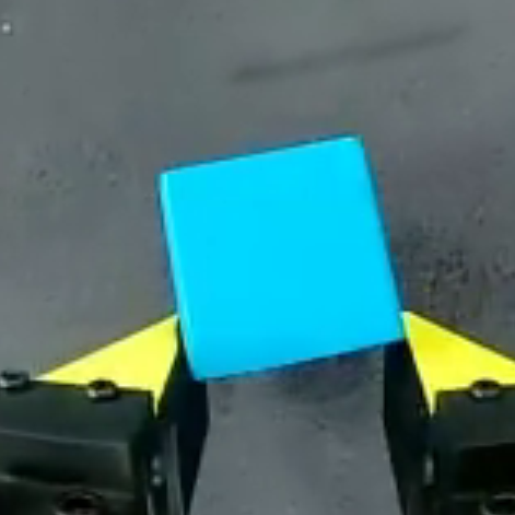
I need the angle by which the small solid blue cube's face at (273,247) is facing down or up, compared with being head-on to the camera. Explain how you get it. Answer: Normal (right, down, forward): [-0.06, -0.25, -0.97]
Result: Up by 15°.
